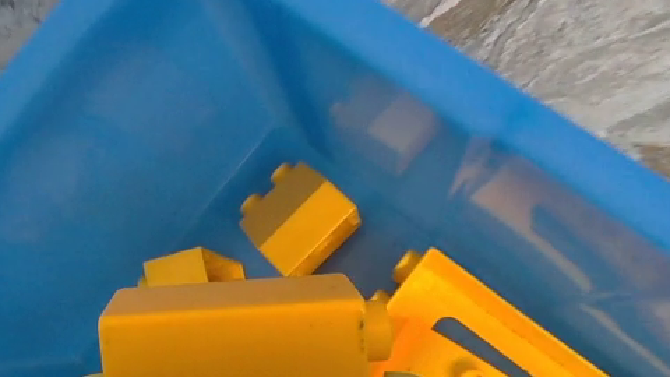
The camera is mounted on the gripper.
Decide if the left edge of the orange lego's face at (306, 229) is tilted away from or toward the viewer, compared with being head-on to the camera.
Away

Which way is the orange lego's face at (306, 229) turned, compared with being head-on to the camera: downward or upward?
Up

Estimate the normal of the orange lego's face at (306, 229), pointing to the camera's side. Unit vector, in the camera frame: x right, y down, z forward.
[-0.13, -0.25, -0.96]

